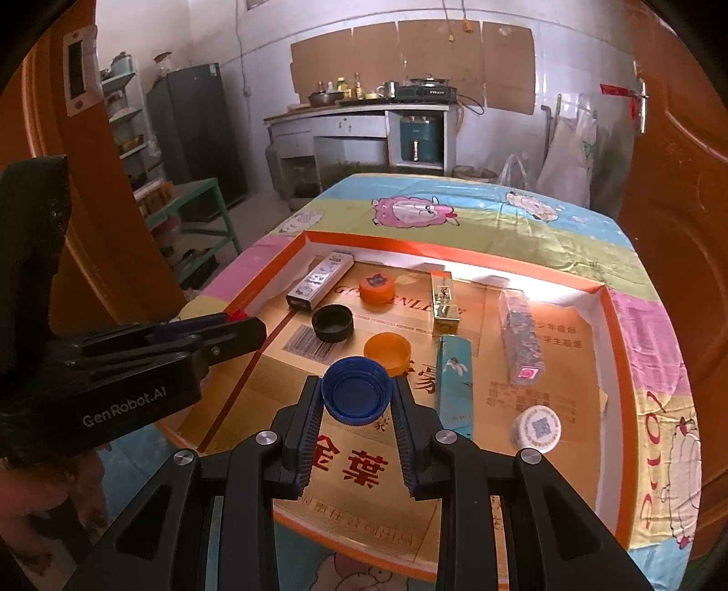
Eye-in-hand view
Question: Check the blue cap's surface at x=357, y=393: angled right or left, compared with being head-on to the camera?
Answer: left

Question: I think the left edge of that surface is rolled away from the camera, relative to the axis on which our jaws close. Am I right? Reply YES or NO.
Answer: YES

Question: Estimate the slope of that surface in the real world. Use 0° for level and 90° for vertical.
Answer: 24°

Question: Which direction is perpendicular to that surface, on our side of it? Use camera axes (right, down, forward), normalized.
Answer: (-0.16, -0.44, -0.89)

